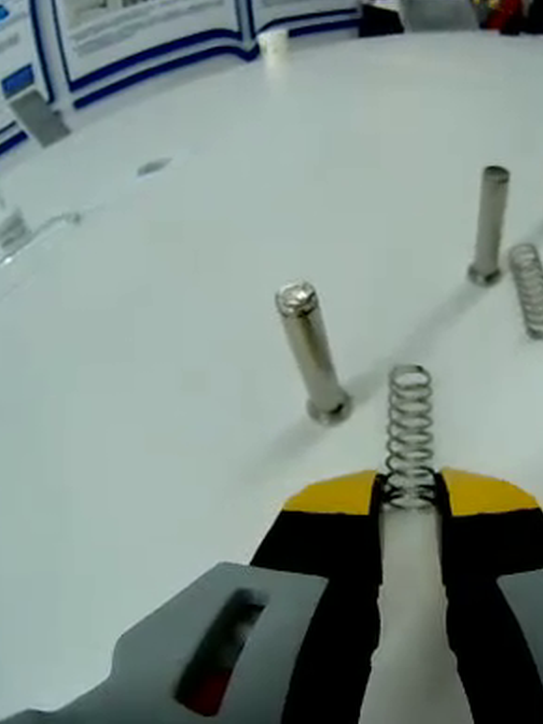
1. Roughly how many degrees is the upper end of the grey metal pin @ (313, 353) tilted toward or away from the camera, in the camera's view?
51 degrees toward.
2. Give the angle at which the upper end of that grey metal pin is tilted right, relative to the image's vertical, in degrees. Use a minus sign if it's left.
-16
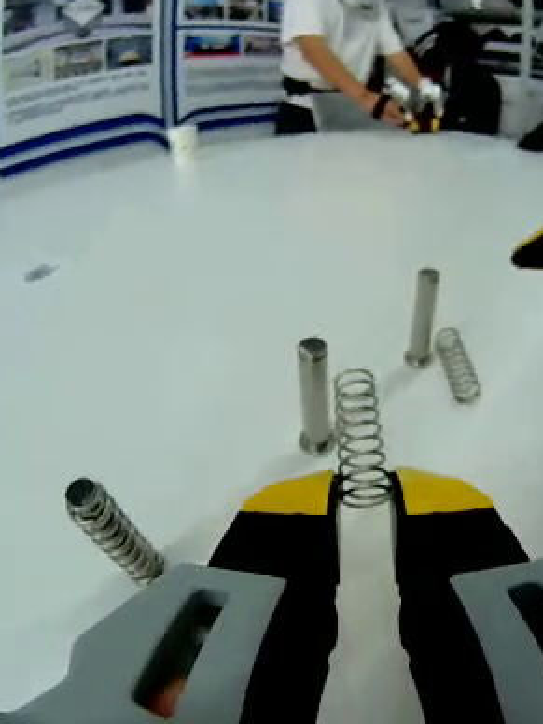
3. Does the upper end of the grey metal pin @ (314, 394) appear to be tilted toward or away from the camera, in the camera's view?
Toward.
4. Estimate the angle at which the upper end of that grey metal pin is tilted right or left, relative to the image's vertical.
3 degrees left.
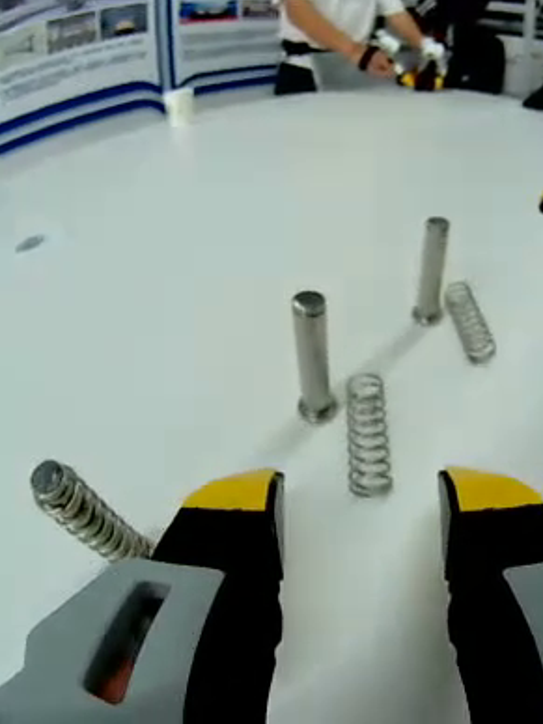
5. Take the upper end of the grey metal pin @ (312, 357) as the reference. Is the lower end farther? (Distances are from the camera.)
Yep.
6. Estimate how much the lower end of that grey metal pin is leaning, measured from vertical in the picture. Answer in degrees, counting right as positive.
5
